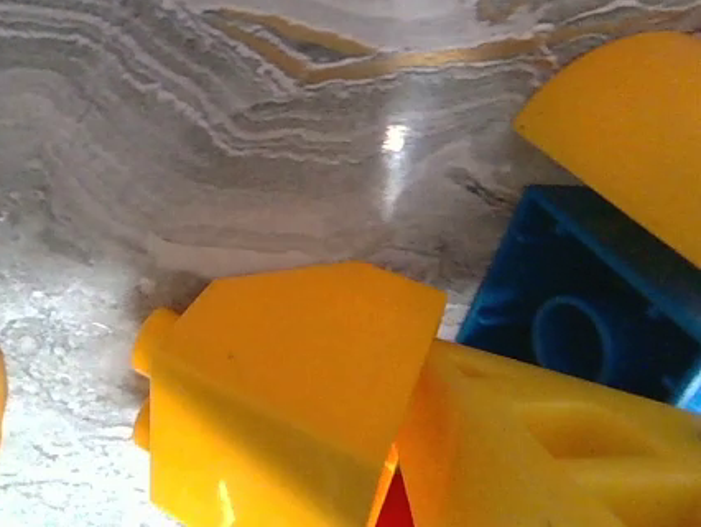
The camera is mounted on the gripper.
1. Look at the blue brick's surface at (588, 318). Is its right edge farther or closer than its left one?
Closer
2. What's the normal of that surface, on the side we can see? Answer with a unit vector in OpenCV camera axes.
(-0.83, -0.04, -0.55)
